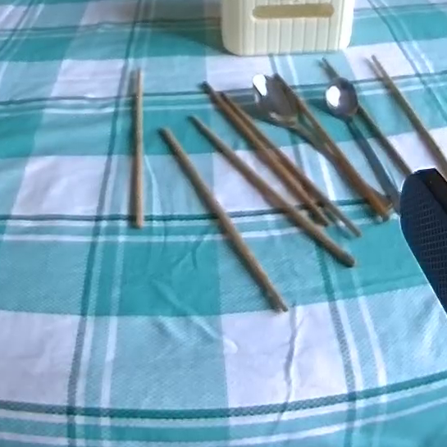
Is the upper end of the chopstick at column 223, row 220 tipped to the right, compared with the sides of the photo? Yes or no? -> No
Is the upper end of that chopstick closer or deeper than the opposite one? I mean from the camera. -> Deeper
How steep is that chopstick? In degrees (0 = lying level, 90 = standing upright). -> 1 deg
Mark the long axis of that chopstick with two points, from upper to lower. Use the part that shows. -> column 162, row 128 and column 284, row 311
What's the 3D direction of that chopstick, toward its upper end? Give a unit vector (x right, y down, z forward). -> [-0.44, -0.69, 0.58]
